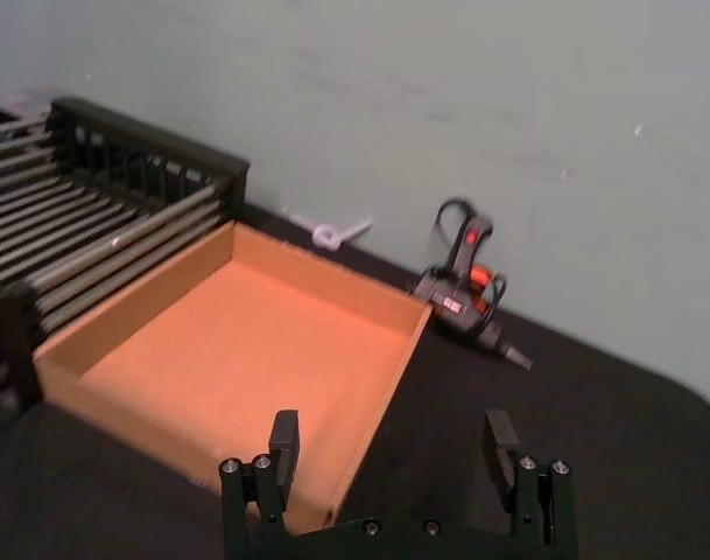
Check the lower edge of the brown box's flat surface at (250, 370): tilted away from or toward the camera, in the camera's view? Toward
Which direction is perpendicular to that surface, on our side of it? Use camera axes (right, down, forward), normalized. x=0.19, y=-0.79, z=-0.58
